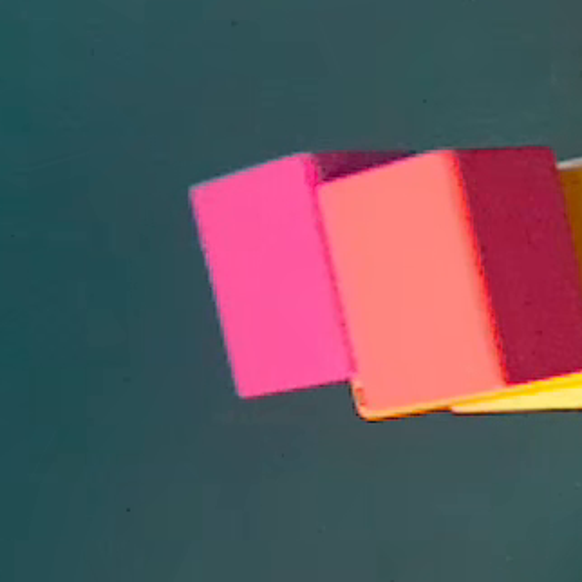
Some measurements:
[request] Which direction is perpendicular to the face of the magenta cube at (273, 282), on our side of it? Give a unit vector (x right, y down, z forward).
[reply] [-0.89, 0.12, -0.44]
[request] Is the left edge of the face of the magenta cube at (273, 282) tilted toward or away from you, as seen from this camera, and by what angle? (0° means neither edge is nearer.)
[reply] 64° away
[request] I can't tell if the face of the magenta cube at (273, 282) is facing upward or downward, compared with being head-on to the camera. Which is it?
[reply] Down
